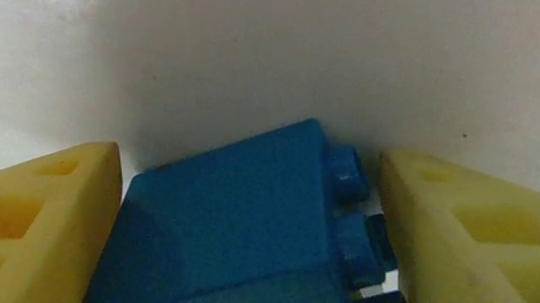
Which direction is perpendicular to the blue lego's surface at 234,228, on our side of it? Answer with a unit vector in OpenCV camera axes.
[-0.37, -0.72, -0.58]
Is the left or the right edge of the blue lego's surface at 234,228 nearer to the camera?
right
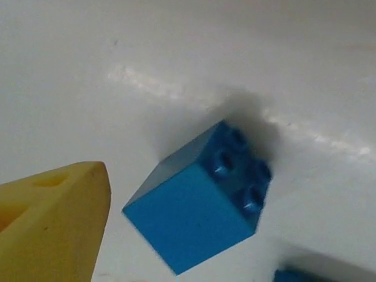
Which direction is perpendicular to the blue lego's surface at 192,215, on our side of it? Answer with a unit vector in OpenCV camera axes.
[-0.37, 0.45, -0.81]
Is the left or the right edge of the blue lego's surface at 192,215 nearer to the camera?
right
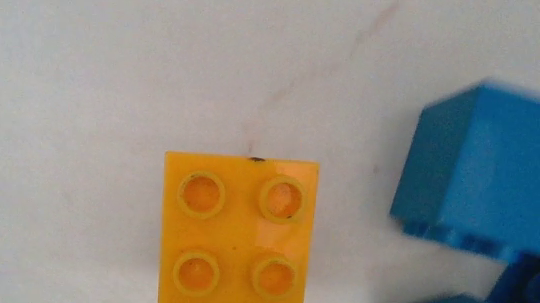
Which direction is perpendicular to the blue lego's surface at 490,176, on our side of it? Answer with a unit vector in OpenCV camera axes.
[0.08, -0.10, -0.99]
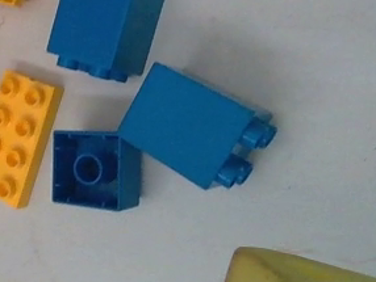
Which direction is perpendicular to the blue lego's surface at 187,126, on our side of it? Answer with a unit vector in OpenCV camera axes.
[-0.30, 0.03, -0.95]
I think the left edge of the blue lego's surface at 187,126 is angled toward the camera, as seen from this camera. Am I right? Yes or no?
no
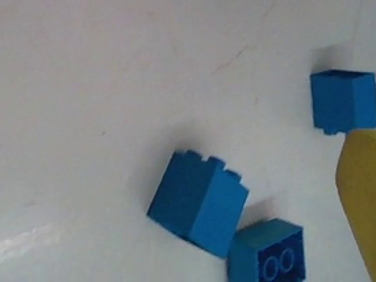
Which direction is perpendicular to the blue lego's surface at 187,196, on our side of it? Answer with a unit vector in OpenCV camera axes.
[-0.54, -0.42, -0.73]
